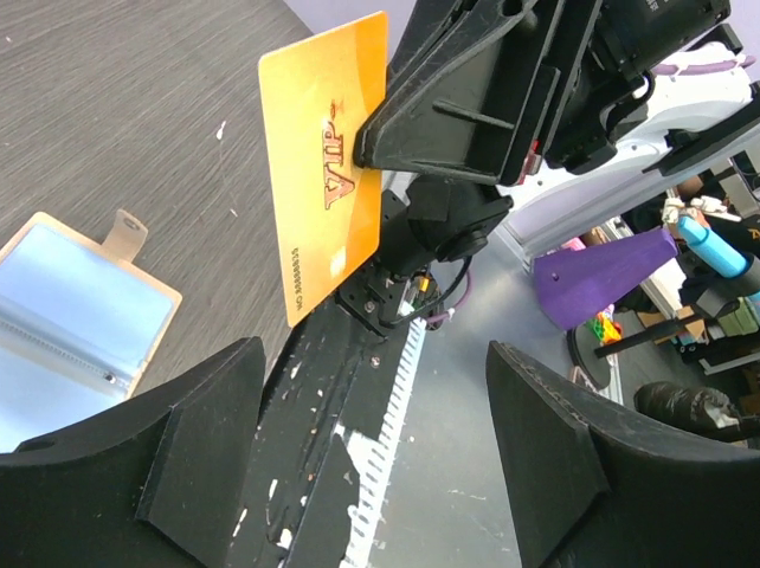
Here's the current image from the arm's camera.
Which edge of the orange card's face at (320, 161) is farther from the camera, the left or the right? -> right
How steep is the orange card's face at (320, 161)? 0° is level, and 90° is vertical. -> 46 deg
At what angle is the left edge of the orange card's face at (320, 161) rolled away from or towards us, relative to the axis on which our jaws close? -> 59 deg towards
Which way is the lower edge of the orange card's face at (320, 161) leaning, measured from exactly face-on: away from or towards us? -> away
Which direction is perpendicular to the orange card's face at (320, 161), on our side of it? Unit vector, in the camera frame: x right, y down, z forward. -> x=0.86, y=0.32, z=-0.40
